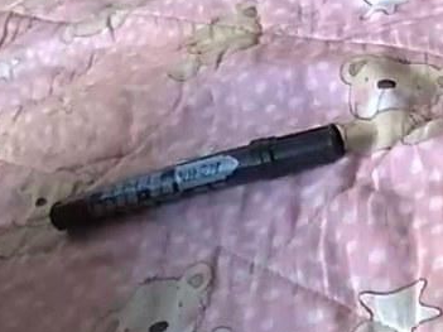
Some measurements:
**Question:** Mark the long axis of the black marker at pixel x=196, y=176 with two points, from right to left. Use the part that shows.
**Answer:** x=344, y=140 and x=50, y=219

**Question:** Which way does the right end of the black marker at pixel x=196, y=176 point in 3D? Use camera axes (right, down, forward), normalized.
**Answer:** x=0.87, y=-0.24, z=-0.43

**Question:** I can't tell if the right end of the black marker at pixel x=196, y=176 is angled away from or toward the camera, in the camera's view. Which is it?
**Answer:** toward

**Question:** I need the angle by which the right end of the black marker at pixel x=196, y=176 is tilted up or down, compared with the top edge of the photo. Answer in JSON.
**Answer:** {"direction": "up", "degrees": 15}

